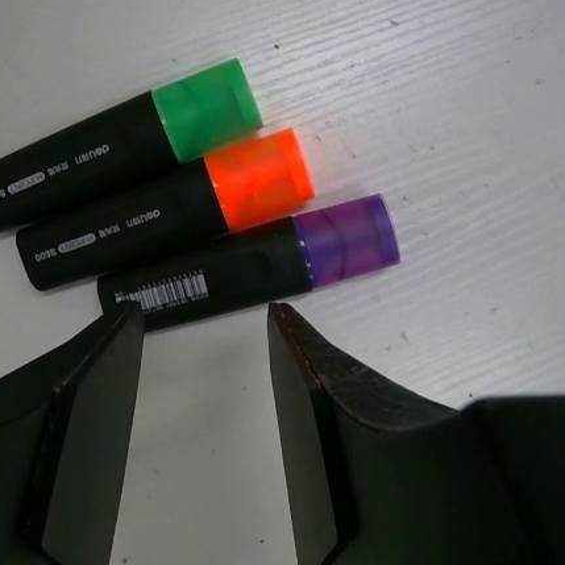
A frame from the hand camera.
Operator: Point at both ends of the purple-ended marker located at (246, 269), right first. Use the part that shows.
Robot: (392, 225) and (103, 313)
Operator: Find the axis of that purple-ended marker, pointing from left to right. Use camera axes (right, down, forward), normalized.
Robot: (0.96, -0.29, 0.00)
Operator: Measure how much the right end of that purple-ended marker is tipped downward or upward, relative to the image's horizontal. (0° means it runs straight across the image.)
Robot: Up by 17°
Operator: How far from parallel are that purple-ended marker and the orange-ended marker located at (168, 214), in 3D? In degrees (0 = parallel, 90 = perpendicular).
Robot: 3°
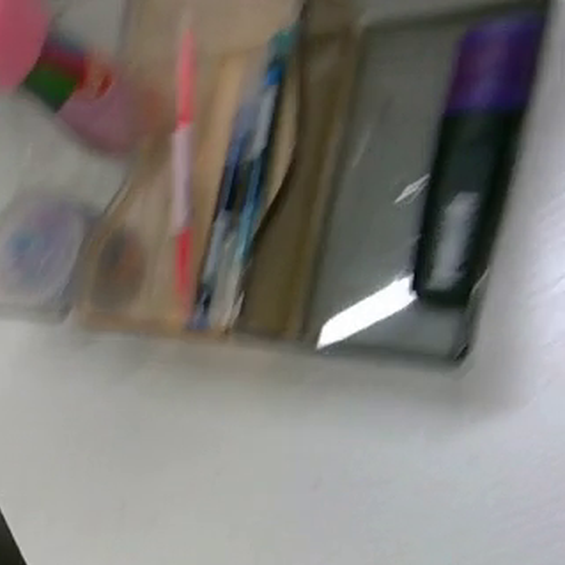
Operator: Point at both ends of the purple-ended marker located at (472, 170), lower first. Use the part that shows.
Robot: (440, 308) and (512, 9)
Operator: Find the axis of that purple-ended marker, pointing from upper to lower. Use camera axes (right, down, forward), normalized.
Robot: (-0.16, 0.97, -0.17)
